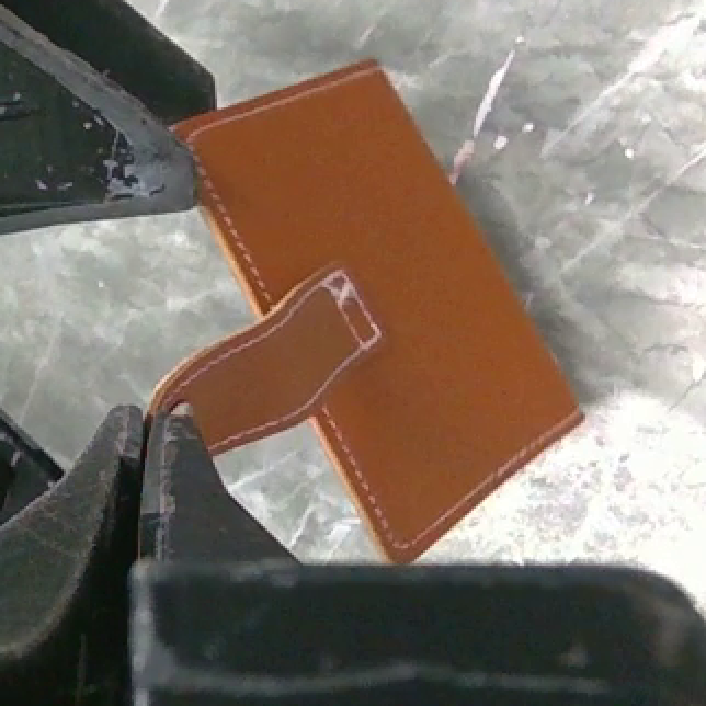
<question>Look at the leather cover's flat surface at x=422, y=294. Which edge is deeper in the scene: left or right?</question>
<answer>Right.</answer>
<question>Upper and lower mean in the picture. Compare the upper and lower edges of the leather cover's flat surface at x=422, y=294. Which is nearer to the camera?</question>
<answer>Lower.</answer>
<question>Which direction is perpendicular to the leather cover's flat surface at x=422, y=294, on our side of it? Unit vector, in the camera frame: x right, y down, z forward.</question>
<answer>[0.63, -0.24, -0.74]</answer>
